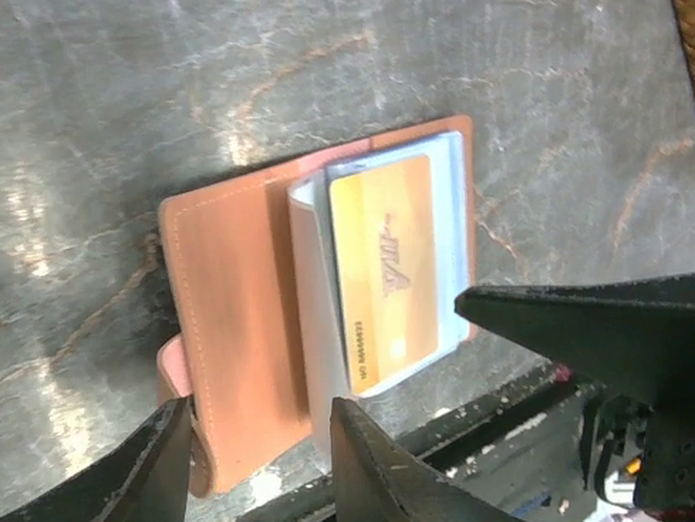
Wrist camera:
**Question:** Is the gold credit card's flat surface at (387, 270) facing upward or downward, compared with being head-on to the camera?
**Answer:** down

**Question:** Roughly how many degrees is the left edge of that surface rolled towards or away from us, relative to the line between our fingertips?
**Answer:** towards by 38°

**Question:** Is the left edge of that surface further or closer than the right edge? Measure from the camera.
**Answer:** closer

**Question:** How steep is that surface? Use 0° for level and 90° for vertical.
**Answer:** 0°

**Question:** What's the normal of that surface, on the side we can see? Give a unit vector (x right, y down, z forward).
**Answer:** (0.71, 0.14, -0.69)

